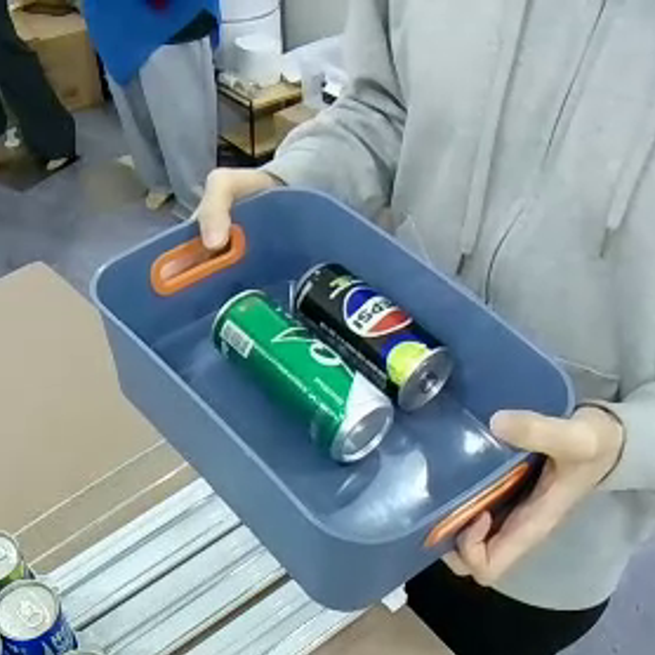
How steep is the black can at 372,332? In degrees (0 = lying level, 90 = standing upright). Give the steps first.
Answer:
Ends: left 303,275; right 438,392
Axis, right to left (right, down, forward): [-0.65, -0.57, 0.51]
Up: [0.06, -0.74, -0.67]
Result: 2°
